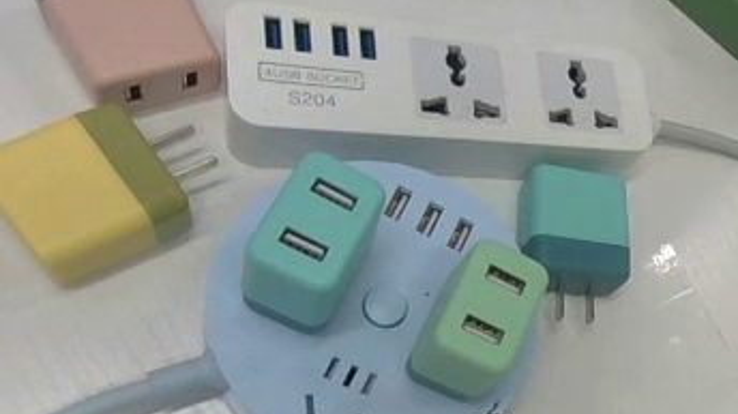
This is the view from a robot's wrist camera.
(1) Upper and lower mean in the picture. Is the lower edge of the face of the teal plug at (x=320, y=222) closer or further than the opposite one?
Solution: closer
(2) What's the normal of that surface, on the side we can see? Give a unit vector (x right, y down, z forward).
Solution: [0.12, -0.40, -0.91]
